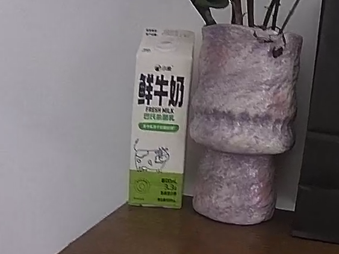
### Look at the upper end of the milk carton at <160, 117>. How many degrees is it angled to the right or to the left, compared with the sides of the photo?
Right by 5 degrees

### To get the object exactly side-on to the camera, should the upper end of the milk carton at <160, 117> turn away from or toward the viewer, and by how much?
Turn it away from the viewer by 7 degrees

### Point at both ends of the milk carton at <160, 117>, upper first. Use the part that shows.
<170, 28> and <154, 207>

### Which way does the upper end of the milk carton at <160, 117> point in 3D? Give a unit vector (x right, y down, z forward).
x=0.08, y=-0.99, z=-0.13

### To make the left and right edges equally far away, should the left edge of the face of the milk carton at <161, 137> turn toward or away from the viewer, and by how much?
Turn it toward the viewer by 6 degrees

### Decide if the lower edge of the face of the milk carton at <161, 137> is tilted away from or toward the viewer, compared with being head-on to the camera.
Away

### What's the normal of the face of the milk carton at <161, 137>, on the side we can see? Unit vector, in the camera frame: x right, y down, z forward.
x=-0.09, y=0.13, z=-0.99

